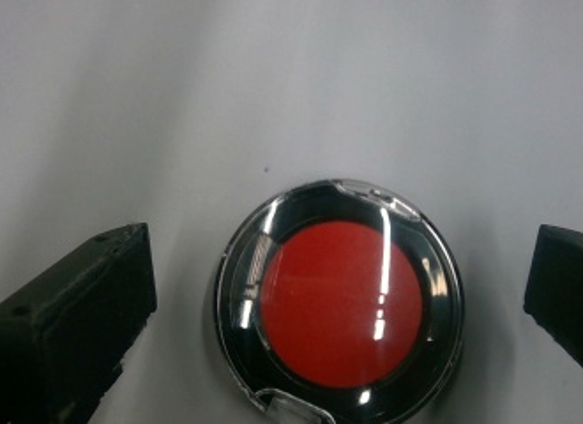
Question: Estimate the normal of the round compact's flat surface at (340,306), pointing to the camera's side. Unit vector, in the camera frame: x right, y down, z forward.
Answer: (-0.01, -0.26, -0.96)

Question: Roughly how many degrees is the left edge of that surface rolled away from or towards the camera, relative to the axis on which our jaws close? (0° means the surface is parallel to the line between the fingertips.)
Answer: 2 degrees towards the camera

